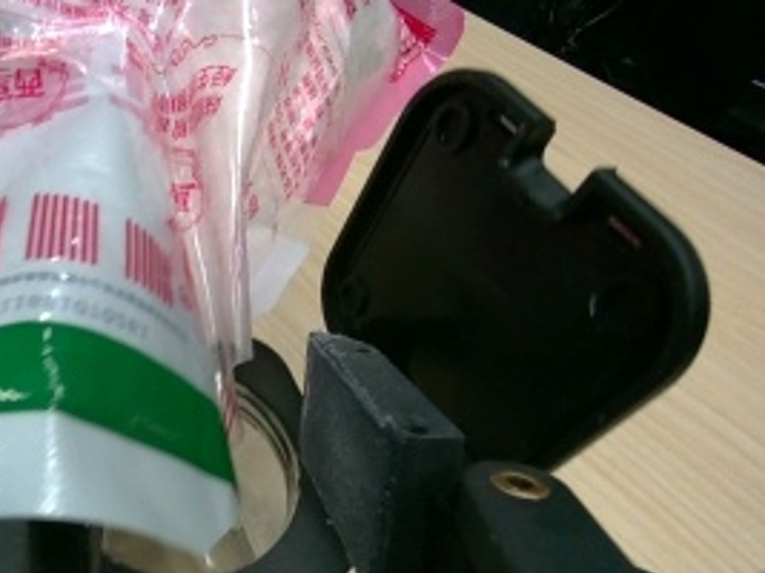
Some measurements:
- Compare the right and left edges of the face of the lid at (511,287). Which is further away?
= Left.
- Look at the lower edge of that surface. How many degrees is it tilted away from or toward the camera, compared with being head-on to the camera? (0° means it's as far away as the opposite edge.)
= Away by 7°.
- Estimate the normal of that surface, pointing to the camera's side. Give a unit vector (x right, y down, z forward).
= (-0.77, 0.10, -0.63)
